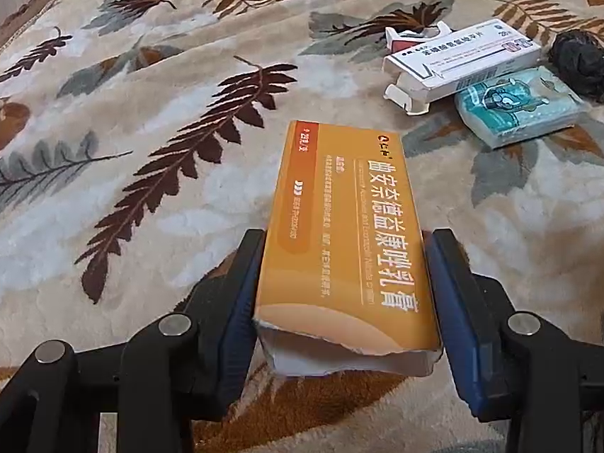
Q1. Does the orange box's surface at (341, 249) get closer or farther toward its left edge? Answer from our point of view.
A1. Closer.

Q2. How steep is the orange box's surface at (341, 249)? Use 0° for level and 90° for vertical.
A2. 17°.

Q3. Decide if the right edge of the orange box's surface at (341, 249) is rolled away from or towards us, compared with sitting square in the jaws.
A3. Away from us.

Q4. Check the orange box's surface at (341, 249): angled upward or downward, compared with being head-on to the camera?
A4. Upward.

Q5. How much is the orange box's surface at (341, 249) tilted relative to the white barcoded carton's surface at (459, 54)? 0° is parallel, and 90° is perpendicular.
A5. 19°.

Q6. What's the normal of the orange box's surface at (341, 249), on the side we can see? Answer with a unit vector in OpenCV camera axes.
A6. x=0.13, y=-0.74, z=-0.66

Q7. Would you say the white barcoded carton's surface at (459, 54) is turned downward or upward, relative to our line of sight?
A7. Upward.

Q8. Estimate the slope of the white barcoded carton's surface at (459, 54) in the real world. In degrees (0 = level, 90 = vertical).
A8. 4°.

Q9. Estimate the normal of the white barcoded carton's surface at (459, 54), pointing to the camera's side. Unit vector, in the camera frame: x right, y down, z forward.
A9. x=-0.13, y=-0.59, z=-0.80

